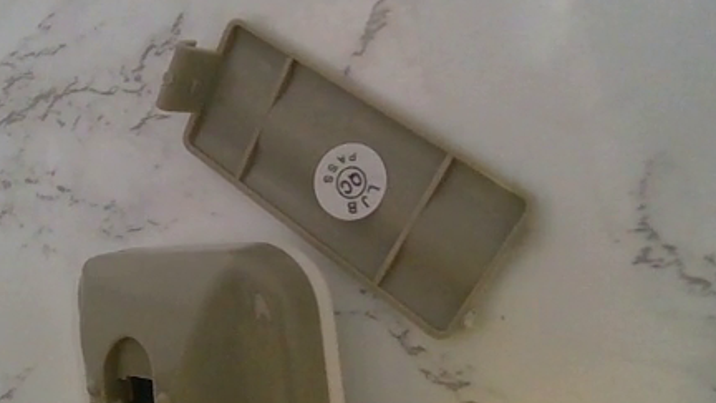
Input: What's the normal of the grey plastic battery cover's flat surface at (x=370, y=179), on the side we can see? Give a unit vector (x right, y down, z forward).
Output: (-0.45, 0.09, -0.89)
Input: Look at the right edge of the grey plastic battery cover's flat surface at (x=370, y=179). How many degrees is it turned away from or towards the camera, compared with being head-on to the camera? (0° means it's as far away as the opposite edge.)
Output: towards by 26°
